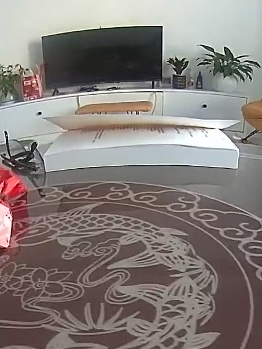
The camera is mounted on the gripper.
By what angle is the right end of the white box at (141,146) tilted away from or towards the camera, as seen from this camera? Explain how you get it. Ends: right (239,150); left (43,154)
Axis, left to right (right, down, forward): x=1.00, y=-0.02, z=-0.03
Result: 0°
